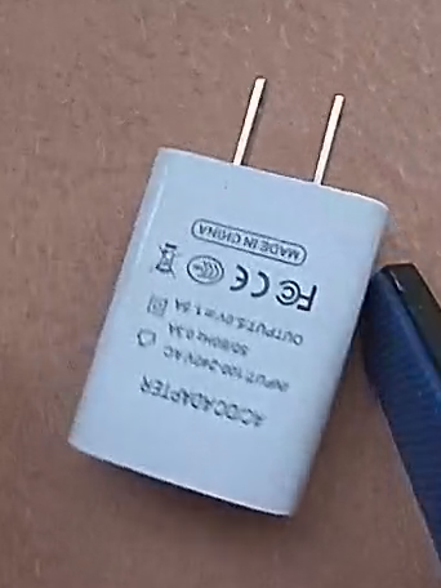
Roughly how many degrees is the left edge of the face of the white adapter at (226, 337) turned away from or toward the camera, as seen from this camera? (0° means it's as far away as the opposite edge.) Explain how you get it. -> Normal (right, down, forward): (-0.11, -0.04, -0.99)
Result: 6 degrees away
